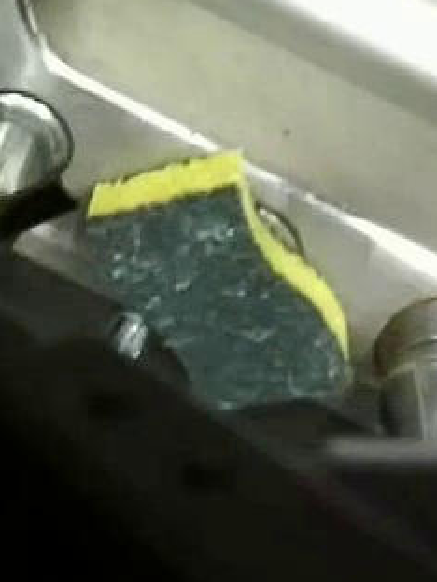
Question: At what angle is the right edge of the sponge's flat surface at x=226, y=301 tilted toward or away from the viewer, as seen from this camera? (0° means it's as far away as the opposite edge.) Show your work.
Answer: Normal (right, down, forward): (-0.14, 0.65, -0.75)
Result: 10° toward.

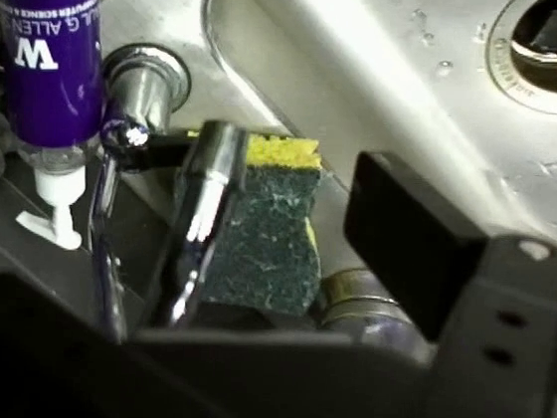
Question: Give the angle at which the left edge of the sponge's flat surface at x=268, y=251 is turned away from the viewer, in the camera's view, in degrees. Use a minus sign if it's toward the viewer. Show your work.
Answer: Normal (right, down, forward): (0.00, 0.70, -0.71)
Result: 2

